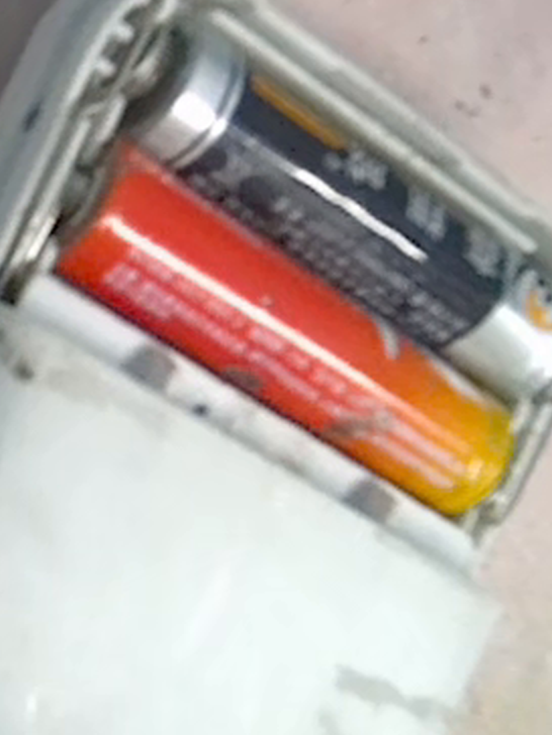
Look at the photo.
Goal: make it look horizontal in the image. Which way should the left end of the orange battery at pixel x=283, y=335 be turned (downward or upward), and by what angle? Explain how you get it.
Ends: left x=82, y=206; right x=504, y=476
Result: turn it 33° down
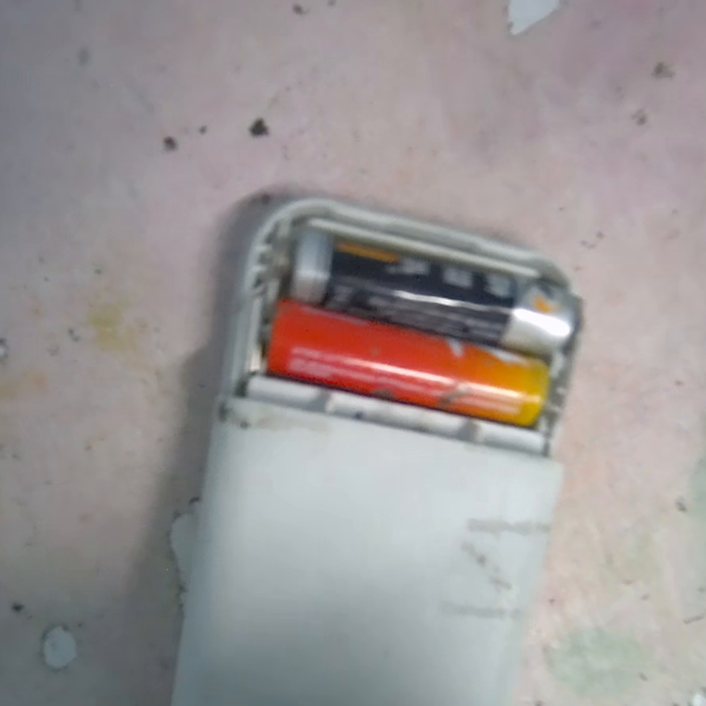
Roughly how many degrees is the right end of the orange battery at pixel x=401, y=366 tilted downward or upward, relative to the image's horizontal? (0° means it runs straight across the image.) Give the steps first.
Ends: right x=545, y=402; left x=269, y=334
Result: 14° down
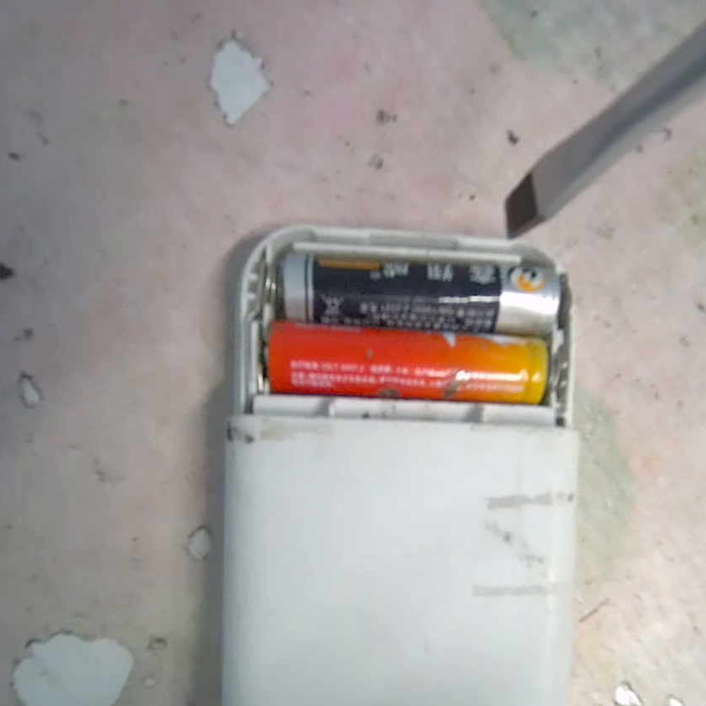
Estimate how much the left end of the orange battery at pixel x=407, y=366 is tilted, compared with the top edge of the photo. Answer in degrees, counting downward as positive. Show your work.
Ends: left x=267, y=356; right x=547, y=376
Result: -4
